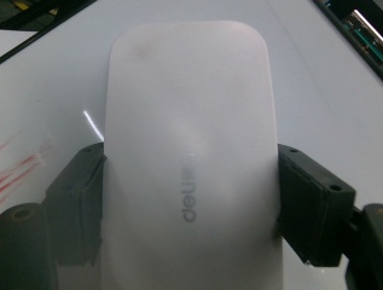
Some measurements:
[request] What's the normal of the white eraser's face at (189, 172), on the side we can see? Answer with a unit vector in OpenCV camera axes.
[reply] x=0.04, y=-0.20, z=-0.98
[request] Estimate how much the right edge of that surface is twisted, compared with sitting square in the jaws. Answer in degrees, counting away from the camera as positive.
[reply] -4
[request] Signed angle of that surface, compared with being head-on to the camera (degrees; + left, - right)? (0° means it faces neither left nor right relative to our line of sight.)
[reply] -2
